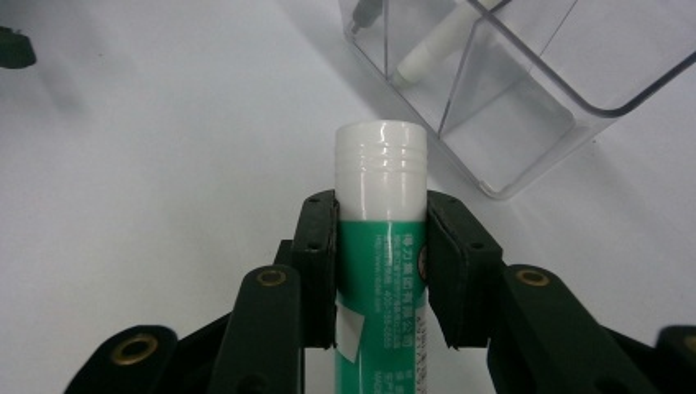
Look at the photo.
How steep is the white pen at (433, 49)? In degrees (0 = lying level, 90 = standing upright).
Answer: 66°
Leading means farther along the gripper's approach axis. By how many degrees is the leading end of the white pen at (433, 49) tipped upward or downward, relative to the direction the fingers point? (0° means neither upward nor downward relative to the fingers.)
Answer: 12° downward
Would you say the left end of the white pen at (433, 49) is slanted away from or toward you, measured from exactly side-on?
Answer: Away from me
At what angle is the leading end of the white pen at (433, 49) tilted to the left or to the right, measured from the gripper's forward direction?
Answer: 6° to the left
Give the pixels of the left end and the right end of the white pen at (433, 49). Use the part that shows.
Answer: (392, 84) and (477, 11)
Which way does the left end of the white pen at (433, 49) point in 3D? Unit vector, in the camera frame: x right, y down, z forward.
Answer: (-0.11, -0.11, 0.99)
